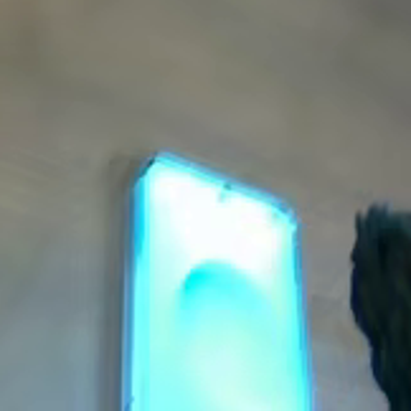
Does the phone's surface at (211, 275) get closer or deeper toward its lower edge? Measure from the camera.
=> Closer.
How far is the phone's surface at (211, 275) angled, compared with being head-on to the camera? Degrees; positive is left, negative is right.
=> -47
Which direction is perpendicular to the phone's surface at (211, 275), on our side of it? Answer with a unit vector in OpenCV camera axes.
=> (0.72, -0.21, -0.67)
